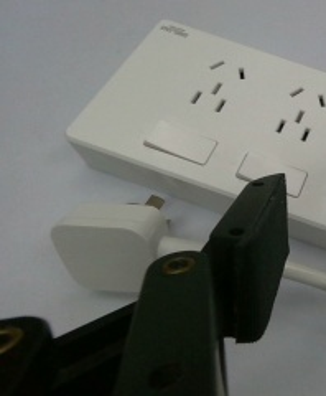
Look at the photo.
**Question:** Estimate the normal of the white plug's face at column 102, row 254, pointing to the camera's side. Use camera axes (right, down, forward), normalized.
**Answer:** x=-0.39, y=0.58, z=-0.72

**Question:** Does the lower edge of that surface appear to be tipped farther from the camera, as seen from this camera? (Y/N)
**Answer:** Y

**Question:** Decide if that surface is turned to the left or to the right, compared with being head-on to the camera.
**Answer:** To the left

